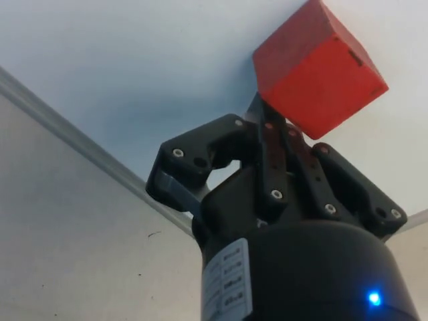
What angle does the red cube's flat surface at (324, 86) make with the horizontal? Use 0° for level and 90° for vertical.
9 degrees

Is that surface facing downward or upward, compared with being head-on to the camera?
Down

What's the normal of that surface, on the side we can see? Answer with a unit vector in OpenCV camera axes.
[-0.09, 0.62, -0.78]

